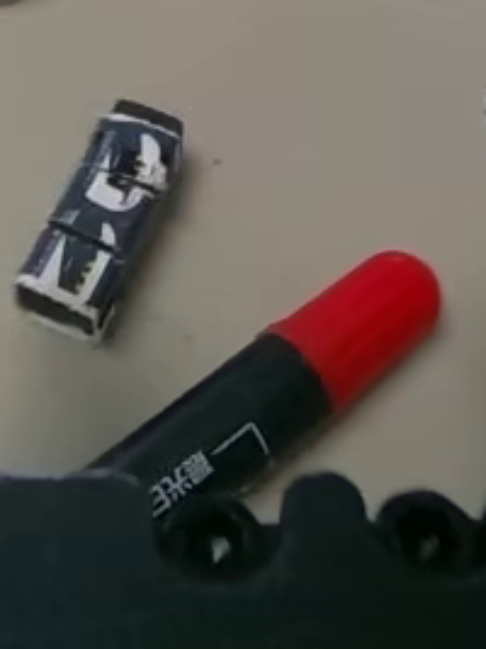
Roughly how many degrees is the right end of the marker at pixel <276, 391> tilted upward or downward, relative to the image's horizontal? Up by 37°.
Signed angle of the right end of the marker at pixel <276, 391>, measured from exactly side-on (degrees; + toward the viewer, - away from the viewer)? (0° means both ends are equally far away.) -24
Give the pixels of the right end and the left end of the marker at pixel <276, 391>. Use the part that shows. <432, 273> and <115, 511>
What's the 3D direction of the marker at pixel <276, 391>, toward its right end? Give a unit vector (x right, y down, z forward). [0.76, -0.52, 0.40]
